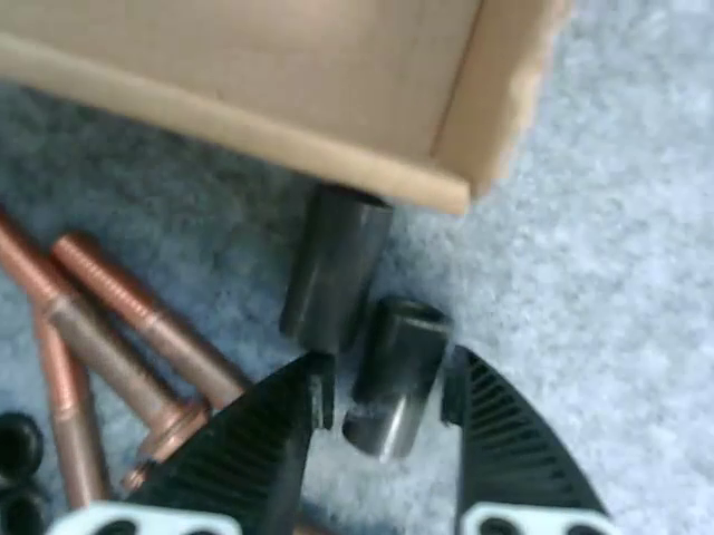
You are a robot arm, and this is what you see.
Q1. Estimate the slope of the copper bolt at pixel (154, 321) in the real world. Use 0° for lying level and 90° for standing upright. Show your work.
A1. Ends: right (237, 398); left (62, 237)
Axis, left to right (right, down, forward): x=0.71, y=0.70, z=0.08
Up: x=-0.05, y=0.23, z=-0.97
Result: 3°

